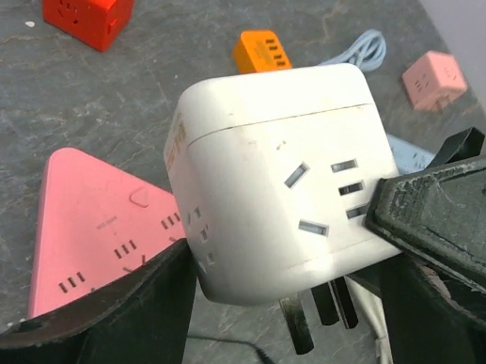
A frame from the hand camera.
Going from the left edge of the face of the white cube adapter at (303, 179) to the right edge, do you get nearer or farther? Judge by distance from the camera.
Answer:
Farther
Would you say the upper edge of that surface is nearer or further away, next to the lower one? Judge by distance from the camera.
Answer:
Further away
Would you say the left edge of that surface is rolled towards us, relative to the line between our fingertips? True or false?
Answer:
True
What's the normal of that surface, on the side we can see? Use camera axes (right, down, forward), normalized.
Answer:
x=0.20, y=-0.22, z=-0.96
